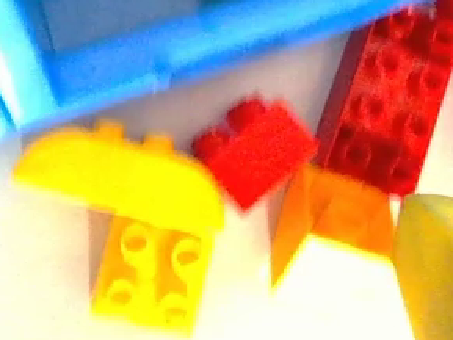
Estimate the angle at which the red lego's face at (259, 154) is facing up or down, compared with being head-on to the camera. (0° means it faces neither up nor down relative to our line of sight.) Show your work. Normal (right, down, forward): x=0.17, y=0.05, z=-0.98
Result: Down by 1°.
